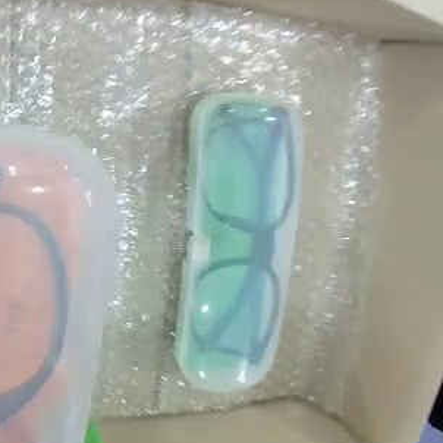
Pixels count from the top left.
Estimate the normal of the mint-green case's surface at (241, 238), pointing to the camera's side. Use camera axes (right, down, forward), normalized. [0.21, 0.19, -0.96]
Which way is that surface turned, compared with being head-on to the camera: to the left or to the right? To the right.
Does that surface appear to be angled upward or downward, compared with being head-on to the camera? Downward.
